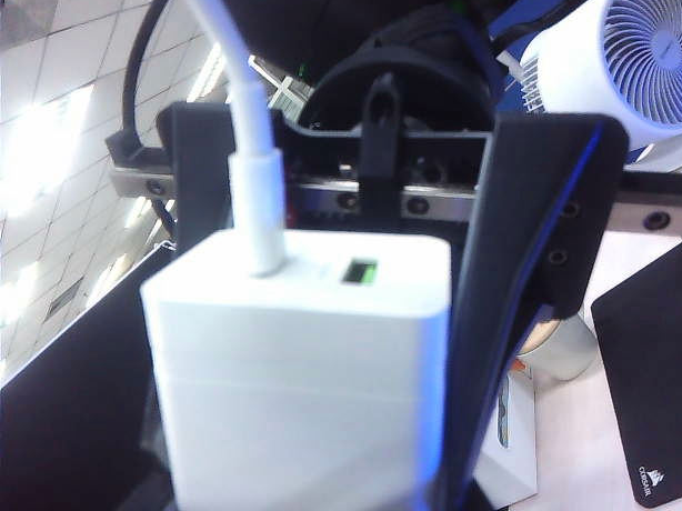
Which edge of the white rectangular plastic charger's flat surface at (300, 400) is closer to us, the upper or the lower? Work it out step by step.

Normal (right, down, forward): [-0.19, 0.39, -0.90]
Result: Upper.

